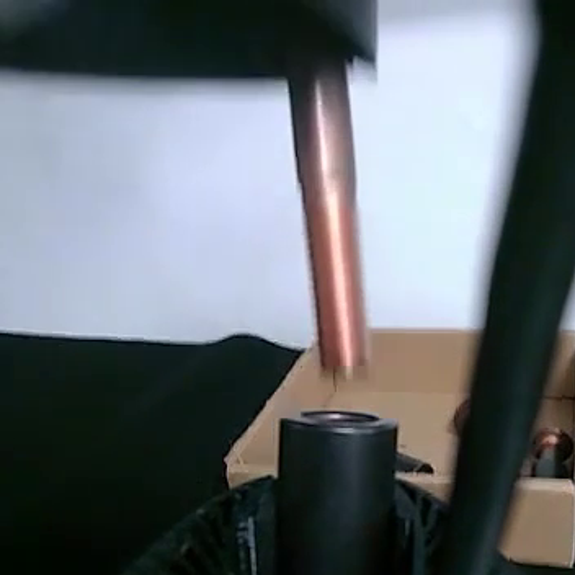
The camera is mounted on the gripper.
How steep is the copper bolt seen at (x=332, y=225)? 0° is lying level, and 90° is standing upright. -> 68 degrees
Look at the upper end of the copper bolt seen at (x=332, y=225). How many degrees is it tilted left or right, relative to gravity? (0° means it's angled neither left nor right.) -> 3 degrees right
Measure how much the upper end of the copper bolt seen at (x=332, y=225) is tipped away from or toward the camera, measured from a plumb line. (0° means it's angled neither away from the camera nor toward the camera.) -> 21 degrees away from the camera
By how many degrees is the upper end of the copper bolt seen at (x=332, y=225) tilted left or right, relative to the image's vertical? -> 5 degrees left
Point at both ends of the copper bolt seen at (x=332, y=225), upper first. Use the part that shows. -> (x=318, y=59) and (x=344, y=375)
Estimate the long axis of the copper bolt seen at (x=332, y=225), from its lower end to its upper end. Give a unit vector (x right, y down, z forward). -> x=-0.08, y=-1.00, z=0.04
